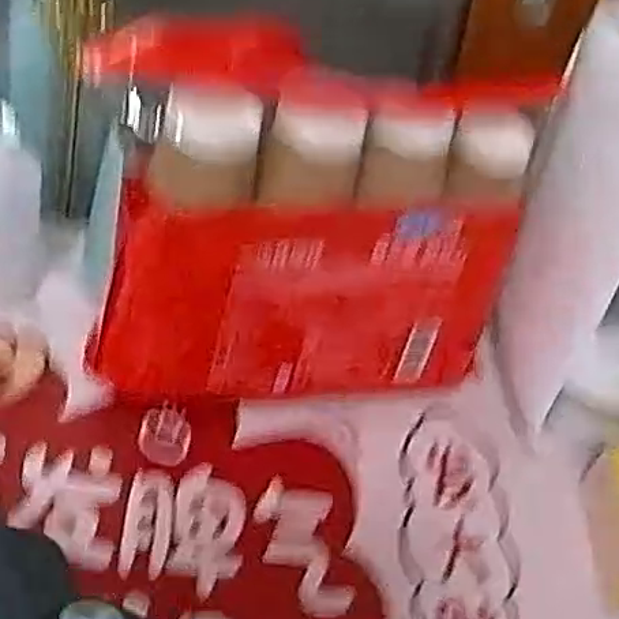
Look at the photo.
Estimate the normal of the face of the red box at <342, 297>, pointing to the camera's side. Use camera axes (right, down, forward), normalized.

[0.33, 0.62, -0.71]

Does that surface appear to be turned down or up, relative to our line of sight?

Down.

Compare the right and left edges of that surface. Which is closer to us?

Left.

